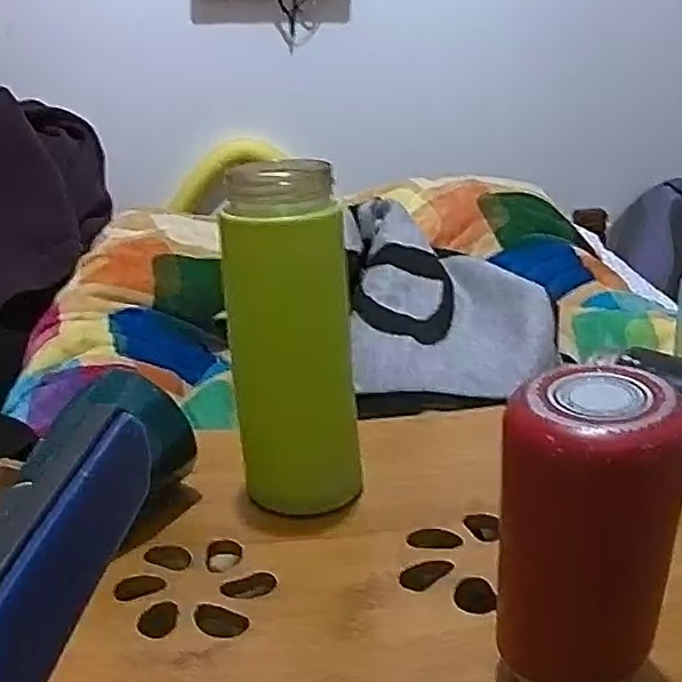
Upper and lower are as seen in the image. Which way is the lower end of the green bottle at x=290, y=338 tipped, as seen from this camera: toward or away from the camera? away from the camera
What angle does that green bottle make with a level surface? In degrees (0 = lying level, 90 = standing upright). 89°
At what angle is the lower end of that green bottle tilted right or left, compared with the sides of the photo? right by 4°
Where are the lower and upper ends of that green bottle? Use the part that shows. x=306, y=518 and x=281, y=157
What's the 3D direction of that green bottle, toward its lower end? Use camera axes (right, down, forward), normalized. (0.04, 0.93, 0.36)
